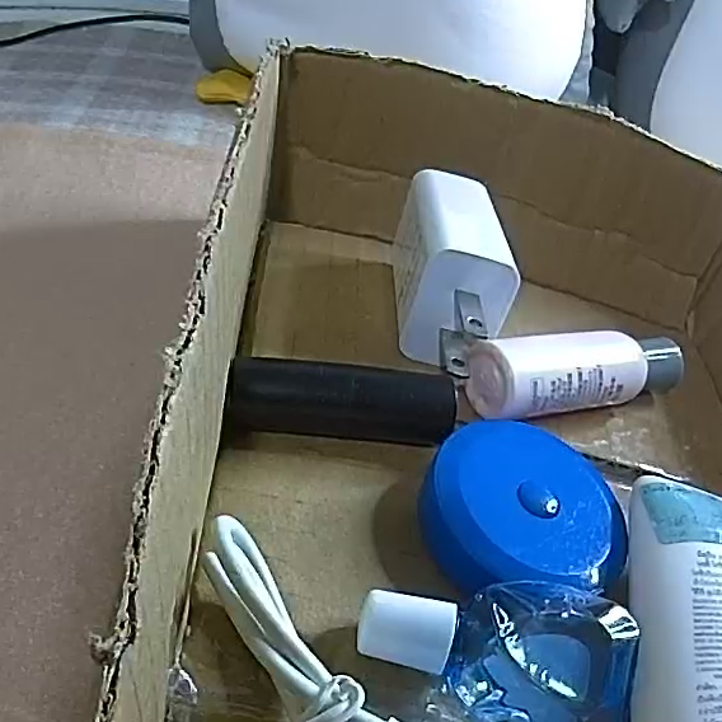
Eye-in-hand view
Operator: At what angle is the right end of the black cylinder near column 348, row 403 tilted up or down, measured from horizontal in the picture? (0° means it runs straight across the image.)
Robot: Down by 6°.
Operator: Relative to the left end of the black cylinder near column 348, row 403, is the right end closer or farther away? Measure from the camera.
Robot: Farther away.
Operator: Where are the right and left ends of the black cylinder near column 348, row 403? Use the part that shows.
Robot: column 469, row 417 and column 226, row 393
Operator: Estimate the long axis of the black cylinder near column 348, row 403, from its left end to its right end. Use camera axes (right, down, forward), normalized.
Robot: [0.97, 0.09, 0.23]
